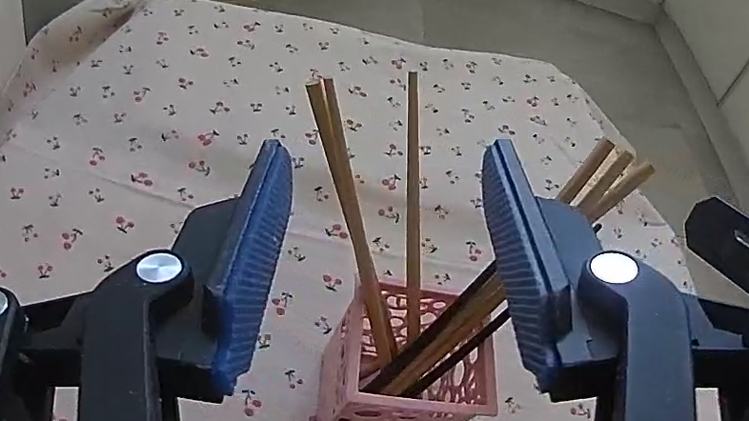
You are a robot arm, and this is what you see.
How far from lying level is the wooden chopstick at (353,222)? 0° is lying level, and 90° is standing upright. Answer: 51°
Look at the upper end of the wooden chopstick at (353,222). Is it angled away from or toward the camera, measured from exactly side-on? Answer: toward
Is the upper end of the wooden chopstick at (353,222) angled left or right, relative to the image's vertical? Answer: left
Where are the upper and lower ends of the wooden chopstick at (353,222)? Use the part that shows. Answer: (319,80) and (391,362)
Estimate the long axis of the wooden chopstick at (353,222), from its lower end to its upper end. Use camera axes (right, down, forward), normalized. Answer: x=-0.20, y=-0.88, z=-0.44
